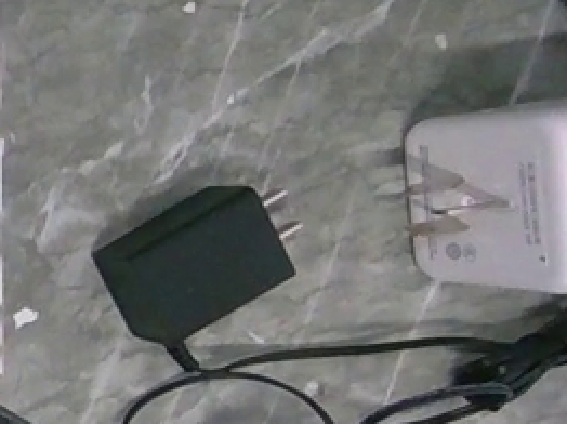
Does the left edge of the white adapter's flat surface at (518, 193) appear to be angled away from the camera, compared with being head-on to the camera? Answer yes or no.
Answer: yes
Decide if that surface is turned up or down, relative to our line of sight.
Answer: down
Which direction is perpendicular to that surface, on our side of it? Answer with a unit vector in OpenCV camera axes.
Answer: x=-0.80, y=0.14, z=-0.59
